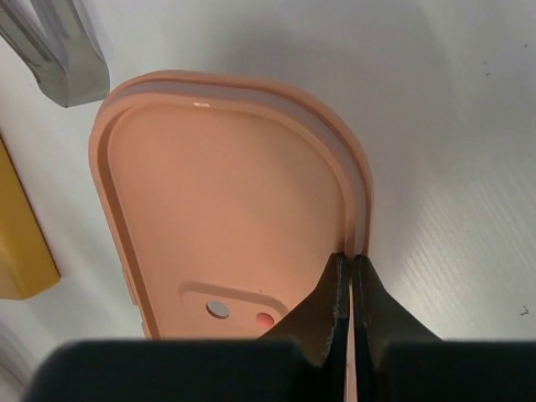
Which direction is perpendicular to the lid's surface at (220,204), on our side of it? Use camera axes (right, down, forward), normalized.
[-0.37, 0.48, -0.79]
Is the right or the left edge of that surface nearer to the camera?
right
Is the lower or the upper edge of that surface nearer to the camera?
upper
